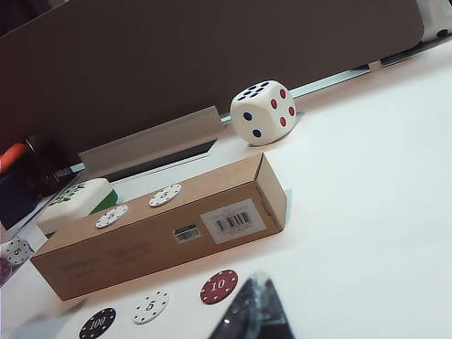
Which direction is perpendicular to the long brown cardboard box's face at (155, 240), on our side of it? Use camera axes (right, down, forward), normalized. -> (-0.23, 0.46, -0.85)
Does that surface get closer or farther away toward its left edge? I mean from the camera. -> farther away
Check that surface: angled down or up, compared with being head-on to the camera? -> down
